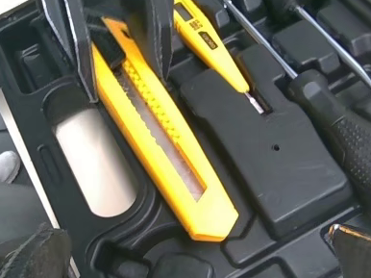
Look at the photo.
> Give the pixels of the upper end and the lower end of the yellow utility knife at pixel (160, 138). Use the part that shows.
(94, 25) and (221, 240)
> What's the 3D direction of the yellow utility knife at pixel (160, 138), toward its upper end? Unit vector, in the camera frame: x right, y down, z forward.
[-0.47, -0.74, 0.48]
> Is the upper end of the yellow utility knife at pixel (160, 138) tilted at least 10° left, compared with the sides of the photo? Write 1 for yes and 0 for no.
1
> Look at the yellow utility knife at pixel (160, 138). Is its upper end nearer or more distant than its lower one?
More distant.
